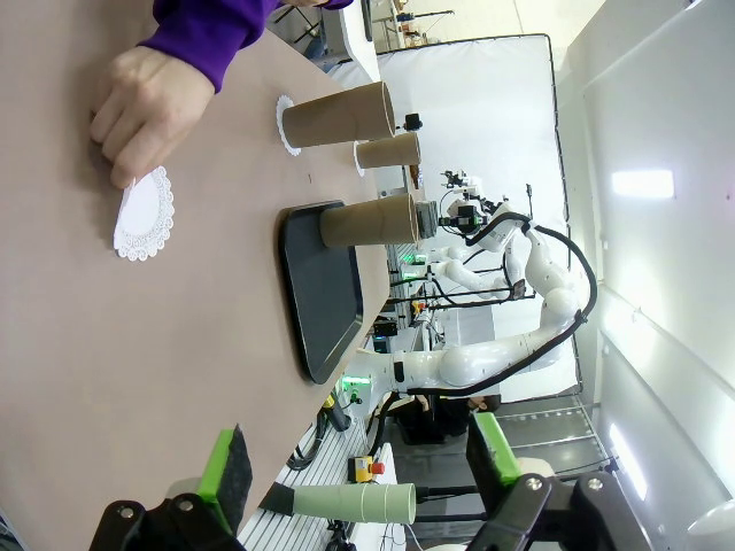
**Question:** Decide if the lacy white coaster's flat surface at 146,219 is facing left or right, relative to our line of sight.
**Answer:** right

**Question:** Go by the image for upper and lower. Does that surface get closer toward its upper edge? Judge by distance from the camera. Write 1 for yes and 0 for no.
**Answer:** 0

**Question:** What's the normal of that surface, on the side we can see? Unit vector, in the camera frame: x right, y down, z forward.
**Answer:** x=0.97, y=-0.10, z=-0.24

